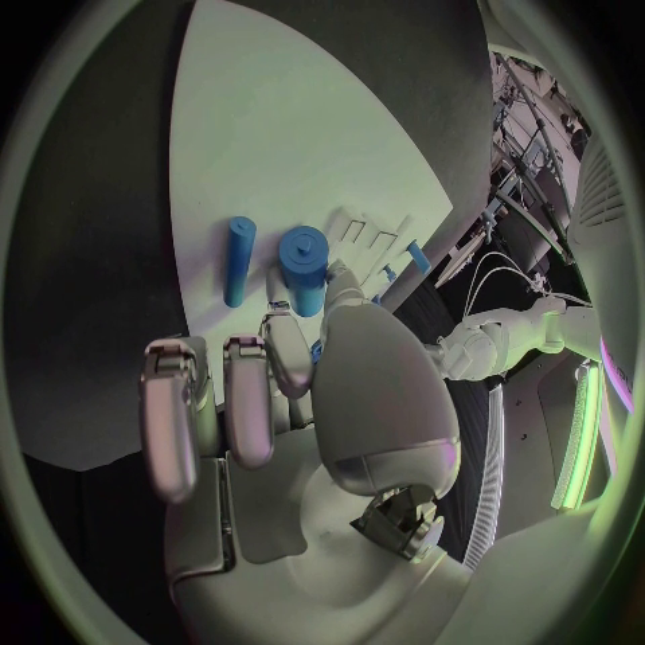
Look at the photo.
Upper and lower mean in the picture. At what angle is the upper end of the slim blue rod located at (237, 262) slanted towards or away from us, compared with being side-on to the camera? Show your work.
Ends: upper (245, 217); lower (232, 308)
Axis, lower to upper (right, down, forward): [0.44, -0.57, -0.69]
Result: Towards us by 42 degrees.
